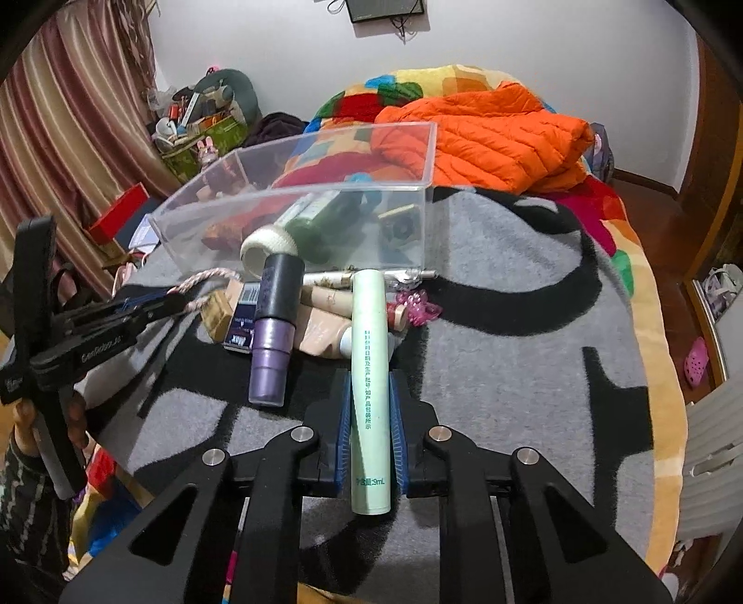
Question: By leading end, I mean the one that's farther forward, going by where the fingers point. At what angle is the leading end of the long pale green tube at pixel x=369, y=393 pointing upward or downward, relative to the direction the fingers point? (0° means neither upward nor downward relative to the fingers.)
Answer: 47 deg up

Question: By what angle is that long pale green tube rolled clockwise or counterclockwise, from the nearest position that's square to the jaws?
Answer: 0 deg

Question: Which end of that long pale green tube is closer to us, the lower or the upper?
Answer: Lower

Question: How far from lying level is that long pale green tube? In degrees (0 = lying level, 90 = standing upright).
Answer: 15 deg

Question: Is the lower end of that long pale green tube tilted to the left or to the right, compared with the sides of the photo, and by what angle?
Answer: 0 deg

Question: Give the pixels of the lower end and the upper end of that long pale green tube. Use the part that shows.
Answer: x=369, y=515 and x=368, y=269

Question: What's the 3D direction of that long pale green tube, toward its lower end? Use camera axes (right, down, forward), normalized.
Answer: (0.01, 0.87, -0.49)

